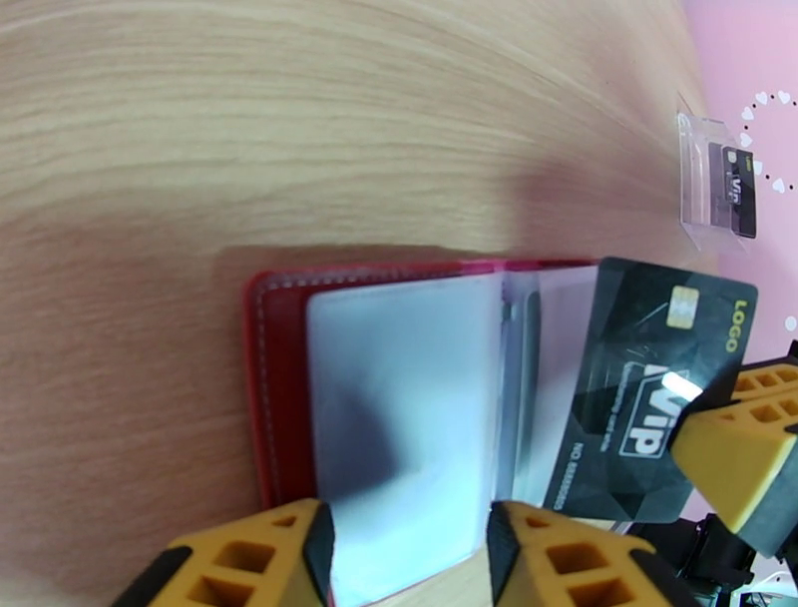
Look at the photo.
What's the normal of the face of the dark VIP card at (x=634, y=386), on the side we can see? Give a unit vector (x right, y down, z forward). (-0.44, 0.20, -0.88)
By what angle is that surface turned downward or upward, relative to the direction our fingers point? upward by 13 deg
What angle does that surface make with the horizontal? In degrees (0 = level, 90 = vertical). 64 deg
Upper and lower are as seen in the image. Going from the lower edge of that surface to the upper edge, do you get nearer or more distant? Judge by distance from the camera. nearer
